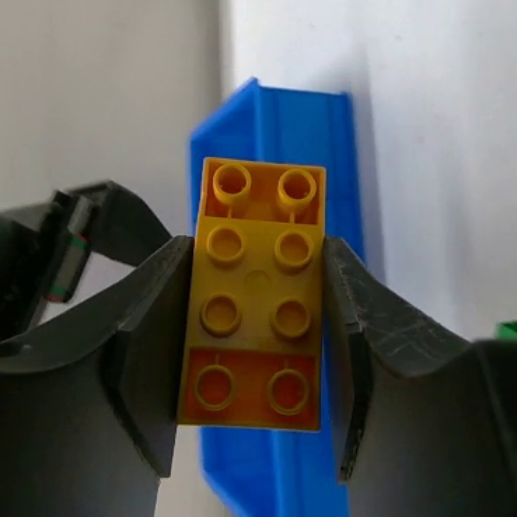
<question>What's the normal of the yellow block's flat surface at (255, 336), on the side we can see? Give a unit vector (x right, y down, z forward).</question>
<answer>x=0.03, y=-0.16, z=-0.99</answer>
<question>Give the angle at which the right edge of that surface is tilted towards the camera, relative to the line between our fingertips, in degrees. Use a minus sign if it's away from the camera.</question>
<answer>-4</answer>
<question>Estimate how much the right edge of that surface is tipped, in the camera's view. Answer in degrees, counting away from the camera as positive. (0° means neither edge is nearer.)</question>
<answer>1</answer>
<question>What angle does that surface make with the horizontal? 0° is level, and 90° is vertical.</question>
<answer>70°</answer>
